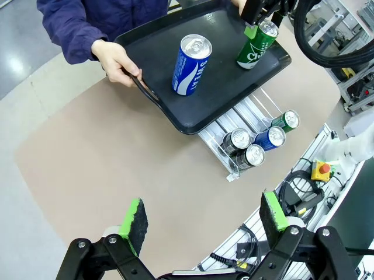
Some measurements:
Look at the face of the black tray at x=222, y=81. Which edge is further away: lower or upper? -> the upper edge
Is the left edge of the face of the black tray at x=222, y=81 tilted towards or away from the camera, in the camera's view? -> towards the camera
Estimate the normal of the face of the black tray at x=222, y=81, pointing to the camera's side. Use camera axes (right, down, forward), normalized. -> (0.18, -0.22, -0.96)
